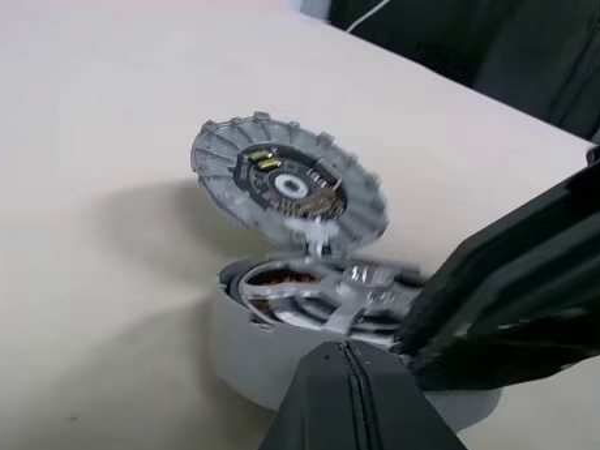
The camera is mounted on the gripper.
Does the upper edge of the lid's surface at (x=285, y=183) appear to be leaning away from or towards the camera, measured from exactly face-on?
Away from the camera.
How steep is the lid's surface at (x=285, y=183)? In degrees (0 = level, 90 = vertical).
12°.
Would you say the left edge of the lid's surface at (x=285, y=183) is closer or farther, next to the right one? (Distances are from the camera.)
Closer.
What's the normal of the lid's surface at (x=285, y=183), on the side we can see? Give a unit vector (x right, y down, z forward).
[0.35, -0.71, -0.61]
